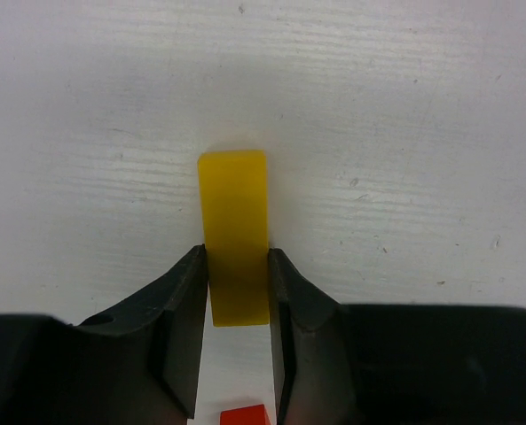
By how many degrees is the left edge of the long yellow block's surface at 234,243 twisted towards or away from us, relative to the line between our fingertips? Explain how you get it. Normal (right, down, forward): x=0.06, y=0.34, z=-0.94
Line between the fingertips: x=1.00, y=0.01, z=0.04
Result: 1° towards
